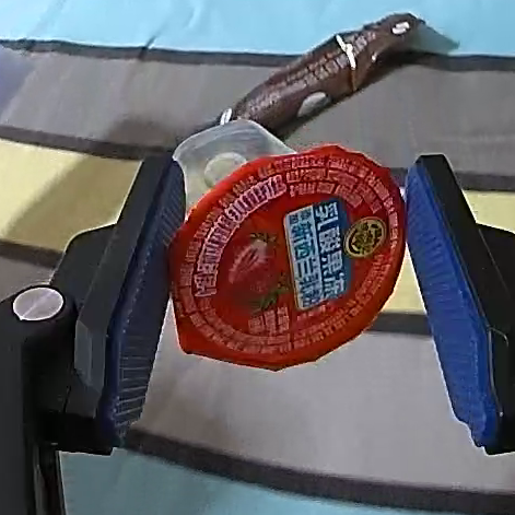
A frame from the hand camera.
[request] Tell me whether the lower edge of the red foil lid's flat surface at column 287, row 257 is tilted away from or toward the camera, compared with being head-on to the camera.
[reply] Away
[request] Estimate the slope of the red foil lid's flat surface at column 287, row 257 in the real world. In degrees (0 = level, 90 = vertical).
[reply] 59°
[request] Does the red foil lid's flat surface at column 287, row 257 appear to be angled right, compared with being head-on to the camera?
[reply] Yes
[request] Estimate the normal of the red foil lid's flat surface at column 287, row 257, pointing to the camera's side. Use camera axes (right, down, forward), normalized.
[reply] [0.29, 0.38, -0.88]
